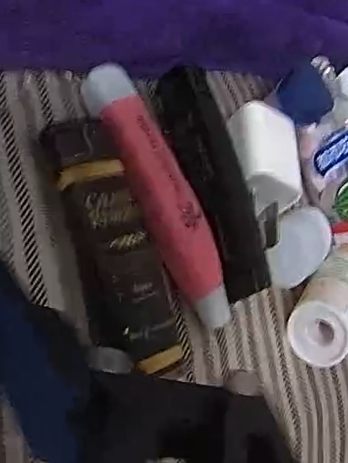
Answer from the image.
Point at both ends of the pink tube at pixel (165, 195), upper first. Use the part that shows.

(97, 67) and (218, 328)

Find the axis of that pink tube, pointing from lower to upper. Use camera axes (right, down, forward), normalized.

[-0.45, -0.89, -0.01]

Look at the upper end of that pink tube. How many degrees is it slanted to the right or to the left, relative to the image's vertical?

left by 25°

